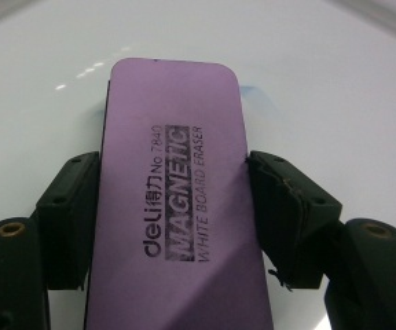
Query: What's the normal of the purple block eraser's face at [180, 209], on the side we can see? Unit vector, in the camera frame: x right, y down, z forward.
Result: x=0.22, y=-0.44, z=-0.87
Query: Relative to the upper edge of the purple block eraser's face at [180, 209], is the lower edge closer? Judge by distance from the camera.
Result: yes
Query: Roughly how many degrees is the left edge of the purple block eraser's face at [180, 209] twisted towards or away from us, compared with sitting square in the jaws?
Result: 4 degrees towards
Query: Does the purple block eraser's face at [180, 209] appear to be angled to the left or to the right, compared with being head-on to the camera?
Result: right
